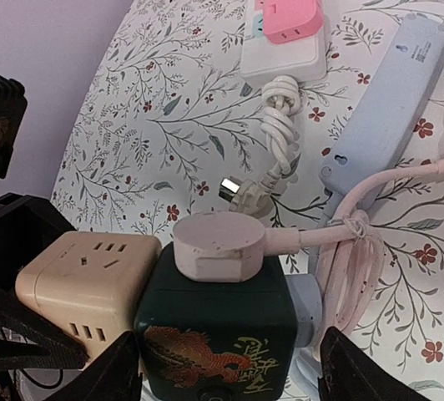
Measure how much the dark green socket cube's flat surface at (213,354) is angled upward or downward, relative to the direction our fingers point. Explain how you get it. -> Normal (right, down, forward): (-0.02, 0.30, -0.95)
Fingers: (0.01, -0.42, 0.91)
Result: Up by 8 degrees.
